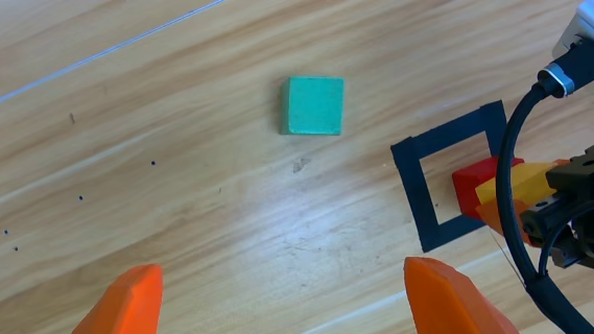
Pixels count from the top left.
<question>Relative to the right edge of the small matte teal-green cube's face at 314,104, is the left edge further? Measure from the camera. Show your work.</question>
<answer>Normal (right, down, forward): (0.15, 0.03, -0.99)
Result: no</answer>
